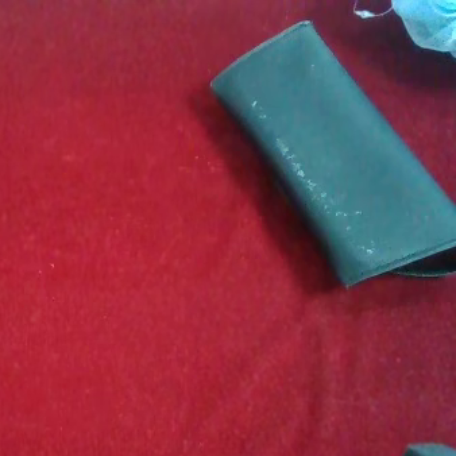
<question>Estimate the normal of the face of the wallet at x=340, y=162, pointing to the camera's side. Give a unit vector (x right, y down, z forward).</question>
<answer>x=-0.03, y=-0.57, z=-0.82</answer>
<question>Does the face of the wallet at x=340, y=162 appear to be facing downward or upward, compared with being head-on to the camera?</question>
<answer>Up.</answer>
